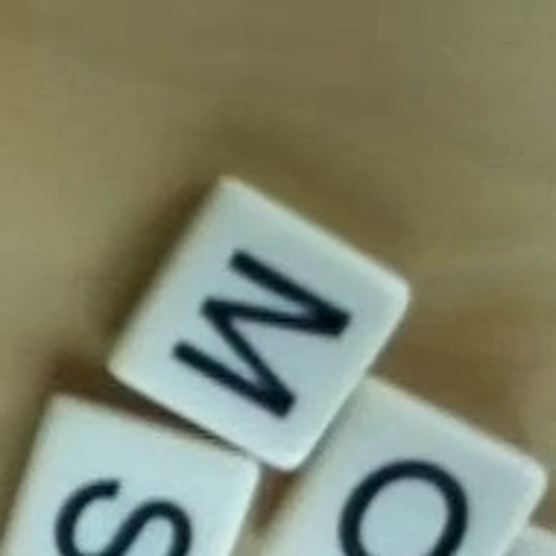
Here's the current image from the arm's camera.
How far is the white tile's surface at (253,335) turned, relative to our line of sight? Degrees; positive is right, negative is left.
5
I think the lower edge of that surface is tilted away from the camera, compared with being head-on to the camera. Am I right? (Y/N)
Y
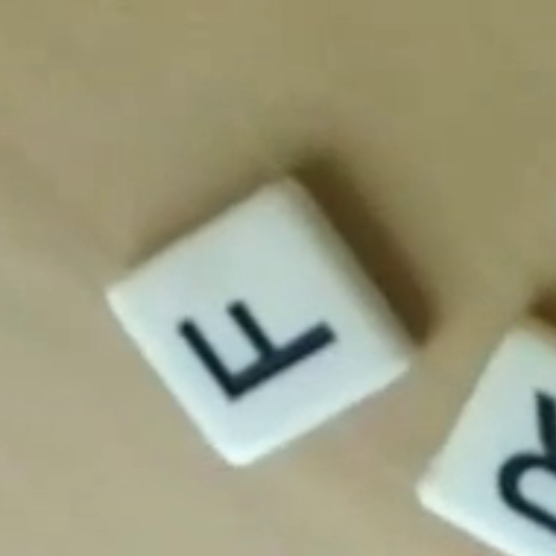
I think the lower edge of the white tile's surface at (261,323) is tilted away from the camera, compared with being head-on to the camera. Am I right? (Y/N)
Y
